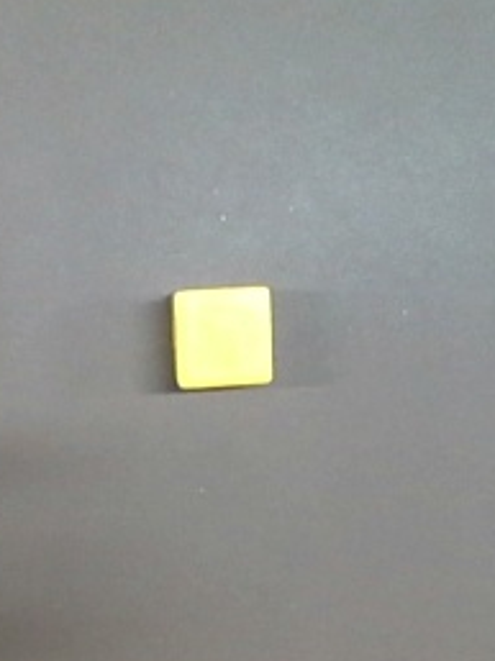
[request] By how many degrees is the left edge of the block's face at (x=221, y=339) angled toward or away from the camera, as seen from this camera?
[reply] 0°.
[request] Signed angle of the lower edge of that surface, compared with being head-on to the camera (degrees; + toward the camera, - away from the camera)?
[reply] 2
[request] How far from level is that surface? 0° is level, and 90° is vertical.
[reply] 5°.
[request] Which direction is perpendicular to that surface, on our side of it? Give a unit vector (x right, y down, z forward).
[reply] [0.03, -0.04, -1.00]
